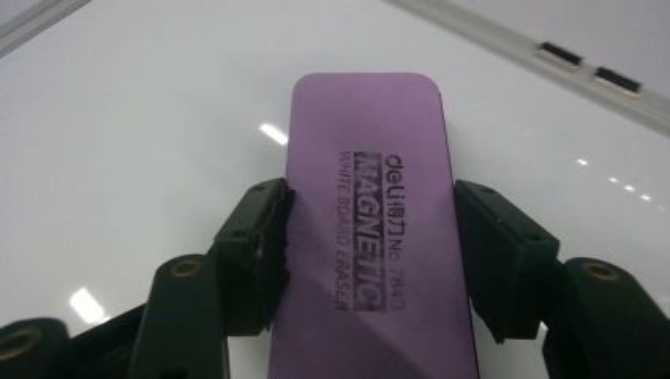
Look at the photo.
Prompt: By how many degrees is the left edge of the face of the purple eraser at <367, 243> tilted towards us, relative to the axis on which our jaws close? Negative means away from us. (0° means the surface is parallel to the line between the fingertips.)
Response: -1

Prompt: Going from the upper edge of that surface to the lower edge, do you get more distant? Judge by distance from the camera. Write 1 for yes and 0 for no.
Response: 0

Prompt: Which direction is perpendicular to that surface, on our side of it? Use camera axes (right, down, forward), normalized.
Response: [-0.01, -0.40, -0.92]

